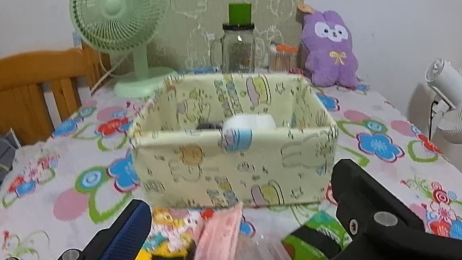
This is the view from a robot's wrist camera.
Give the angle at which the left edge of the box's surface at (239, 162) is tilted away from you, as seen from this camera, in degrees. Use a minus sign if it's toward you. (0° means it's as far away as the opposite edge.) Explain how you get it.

Normal (right, down, forward): [0.01, 0.52, -0.85]
Result: -3

